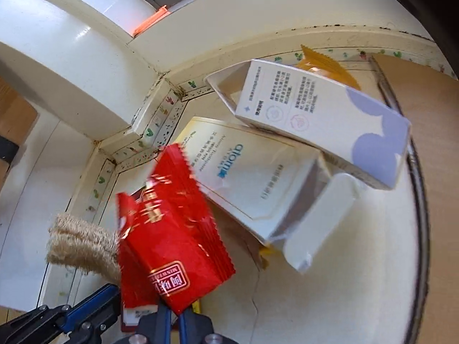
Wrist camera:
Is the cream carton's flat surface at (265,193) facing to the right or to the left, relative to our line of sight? to the left
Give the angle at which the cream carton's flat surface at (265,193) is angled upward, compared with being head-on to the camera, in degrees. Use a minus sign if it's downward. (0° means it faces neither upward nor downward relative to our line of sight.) 20
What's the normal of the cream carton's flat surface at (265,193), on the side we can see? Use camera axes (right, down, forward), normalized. x=-0.52, y=-0.38, z=-0.76
